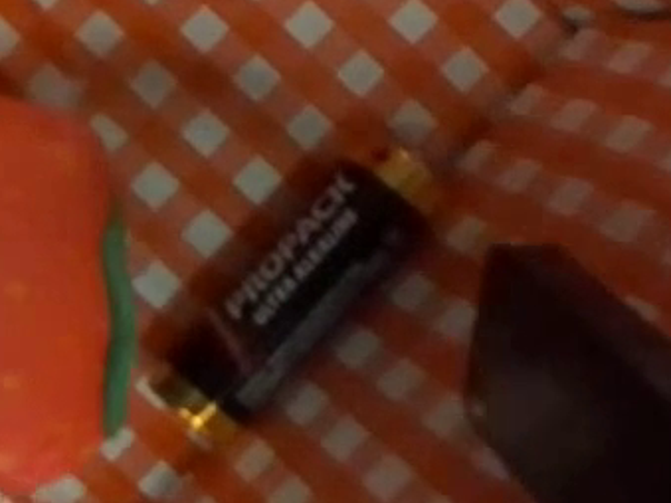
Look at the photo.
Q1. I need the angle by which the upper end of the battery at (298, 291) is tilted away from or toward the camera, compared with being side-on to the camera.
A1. Away by 8 deg.

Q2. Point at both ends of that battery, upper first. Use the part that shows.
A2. (418, 158) and (180, 420)

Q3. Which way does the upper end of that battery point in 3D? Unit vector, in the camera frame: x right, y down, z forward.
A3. (0.64, -0.75, 0.17)

